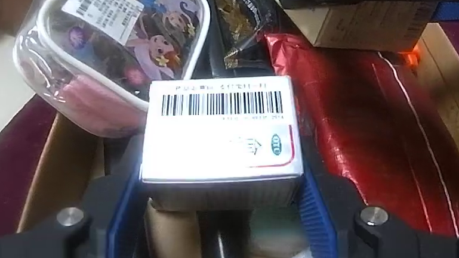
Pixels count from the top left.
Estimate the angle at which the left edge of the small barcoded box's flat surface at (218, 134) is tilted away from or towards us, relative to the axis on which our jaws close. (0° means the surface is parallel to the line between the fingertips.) 2 degrees away from us
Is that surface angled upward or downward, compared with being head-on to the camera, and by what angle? 24 degrees upward
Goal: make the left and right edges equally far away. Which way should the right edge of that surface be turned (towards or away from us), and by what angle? turn it 2 degrees away from us
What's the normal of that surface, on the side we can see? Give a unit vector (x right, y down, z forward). [0.00, -0.42, -0.91]
